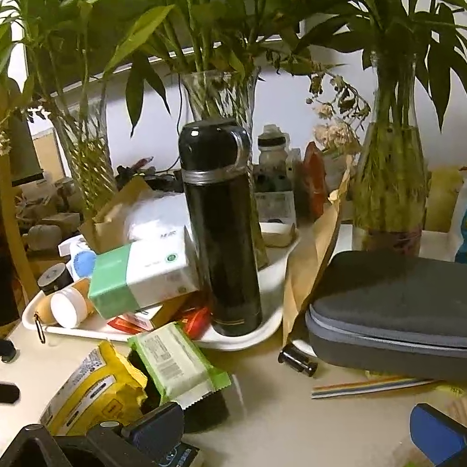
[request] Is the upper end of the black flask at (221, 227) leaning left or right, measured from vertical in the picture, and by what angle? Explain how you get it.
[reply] Ends: upper (209, 119); lower (239, 335)
Result: left by 8 deg
